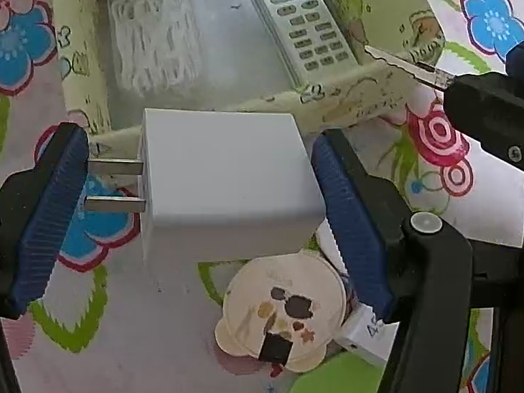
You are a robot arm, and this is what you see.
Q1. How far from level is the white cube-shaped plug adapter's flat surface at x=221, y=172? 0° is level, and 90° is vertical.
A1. 18°

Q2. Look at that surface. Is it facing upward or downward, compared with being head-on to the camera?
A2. up

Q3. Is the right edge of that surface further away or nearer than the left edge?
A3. further away

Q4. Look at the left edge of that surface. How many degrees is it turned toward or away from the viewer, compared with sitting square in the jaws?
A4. 7° toward

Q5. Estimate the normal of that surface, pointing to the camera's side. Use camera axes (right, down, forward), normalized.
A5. [0.25, -0.44, -0.86]

